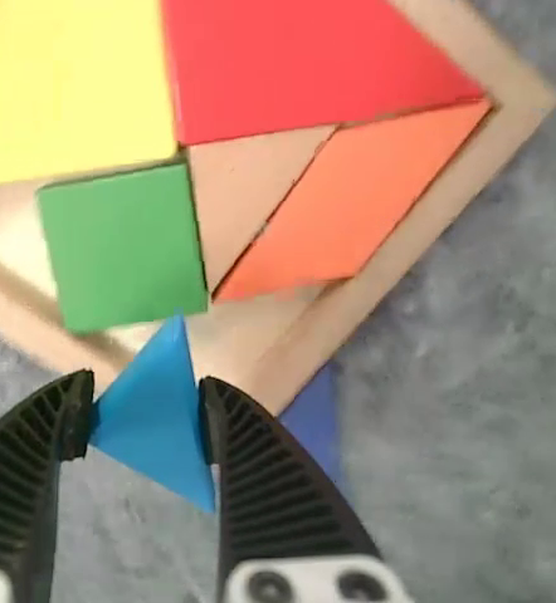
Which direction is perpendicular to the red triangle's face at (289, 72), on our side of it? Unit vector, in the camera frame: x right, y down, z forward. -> [0.22, 0.31, -0.92]
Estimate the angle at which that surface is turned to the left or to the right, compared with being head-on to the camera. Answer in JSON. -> {"direction": "right", "degrees": 13}
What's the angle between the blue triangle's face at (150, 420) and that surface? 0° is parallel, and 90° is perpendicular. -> 18°
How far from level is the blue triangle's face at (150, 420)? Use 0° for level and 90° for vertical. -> 19°
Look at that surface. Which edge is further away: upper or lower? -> Lower
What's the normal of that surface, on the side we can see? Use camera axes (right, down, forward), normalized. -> [0.00, 0.09, -1.00]
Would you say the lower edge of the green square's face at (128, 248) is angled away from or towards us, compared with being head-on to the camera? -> Away
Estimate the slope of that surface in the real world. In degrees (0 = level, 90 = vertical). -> 1°
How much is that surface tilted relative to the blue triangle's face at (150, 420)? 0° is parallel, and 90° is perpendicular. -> 18°
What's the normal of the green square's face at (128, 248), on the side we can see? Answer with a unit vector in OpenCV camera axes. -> [0.19, 0.32, -0.93]
